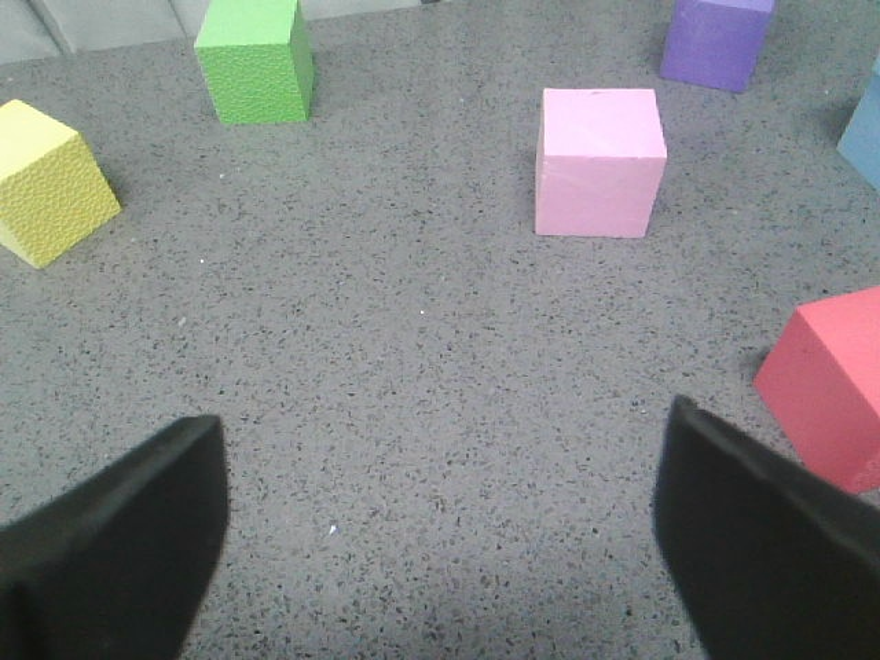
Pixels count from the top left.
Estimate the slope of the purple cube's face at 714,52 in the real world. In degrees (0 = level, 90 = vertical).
90°
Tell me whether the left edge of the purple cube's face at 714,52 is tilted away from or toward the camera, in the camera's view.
away
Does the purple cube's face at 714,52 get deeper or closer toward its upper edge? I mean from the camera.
closer
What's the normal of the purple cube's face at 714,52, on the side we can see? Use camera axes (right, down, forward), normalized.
x=-0.42, y=0.74, z=-0.52
